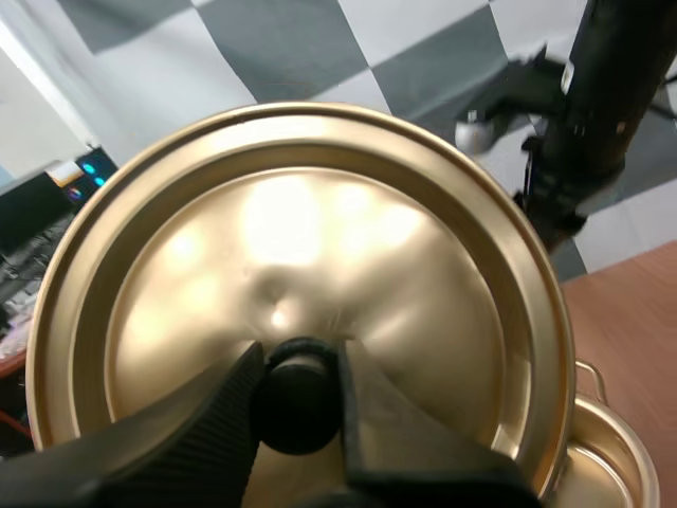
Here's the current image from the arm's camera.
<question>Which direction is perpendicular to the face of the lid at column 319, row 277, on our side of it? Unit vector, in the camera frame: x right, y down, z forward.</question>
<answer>(-0.03, -0.04, -1.00)</answer>
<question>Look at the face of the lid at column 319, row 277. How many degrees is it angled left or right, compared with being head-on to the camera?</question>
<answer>5 degrees left.</answer>
